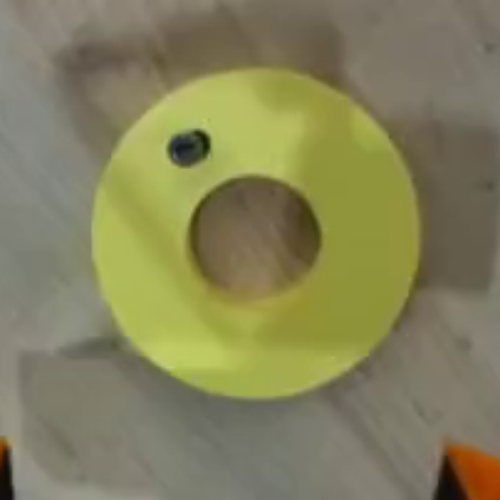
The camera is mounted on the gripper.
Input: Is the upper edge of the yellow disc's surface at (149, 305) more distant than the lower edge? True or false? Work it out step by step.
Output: Normal (right, down, forward): x=-0.05, y=0.19, z=-0.98
Result: false
